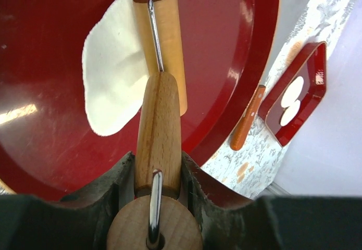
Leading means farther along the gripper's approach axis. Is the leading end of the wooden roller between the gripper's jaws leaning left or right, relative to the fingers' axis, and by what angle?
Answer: 2° right
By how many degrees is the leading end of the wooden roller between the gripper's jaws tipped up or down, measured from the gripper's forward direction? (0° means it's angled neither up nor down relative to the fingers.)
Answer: 2° down
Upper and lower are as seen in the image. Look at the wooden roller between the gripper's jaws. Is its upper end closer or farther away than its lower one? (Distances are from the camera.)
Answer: Farther away
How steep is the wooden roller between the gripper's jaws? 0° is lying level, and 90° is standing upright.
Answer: 51°
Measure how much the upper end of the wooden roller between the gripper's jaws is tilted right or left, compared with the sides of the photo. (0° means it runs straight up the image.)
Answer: 3° right
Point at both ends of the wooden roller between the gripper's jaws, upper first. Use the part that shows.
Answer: [162, 71] and [156, 197]
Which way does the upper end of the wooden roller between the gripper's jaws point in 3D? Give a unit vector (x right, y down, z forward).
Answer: (-0.03, -0.74, 0.67)
